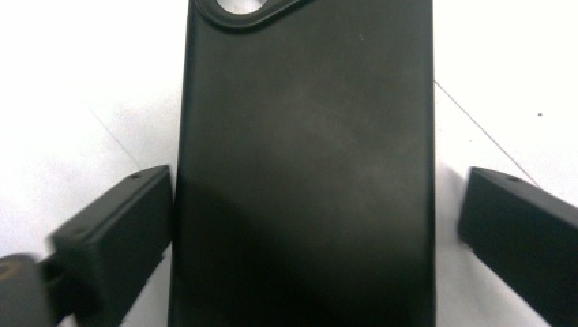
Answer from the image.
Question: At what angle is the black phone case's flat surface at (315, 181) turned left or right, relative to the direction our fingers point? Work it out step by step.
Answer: Normal (right, down, forward): [-0.05, -0.03, -1.00]
Fingers: [-0.01, -0.31, 0.95]
Result: 4 degrees left

